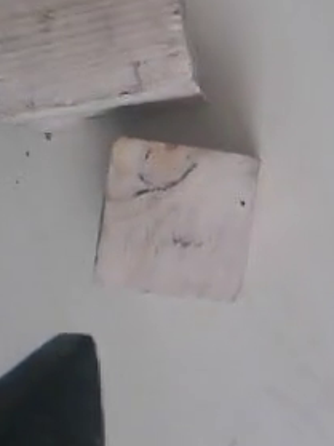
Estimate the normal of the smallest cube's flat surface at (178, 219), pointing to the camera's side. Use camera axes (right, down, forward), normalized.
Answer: [-0.13, 0.01, -0.99]
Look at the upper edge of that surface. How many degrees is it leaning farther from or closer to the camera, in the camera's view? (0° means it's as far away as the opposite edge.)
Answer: 0 deg
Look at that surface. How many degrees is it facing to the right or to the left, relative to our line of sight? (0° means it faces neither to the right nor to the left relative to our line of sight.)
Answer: 7 deg to the left
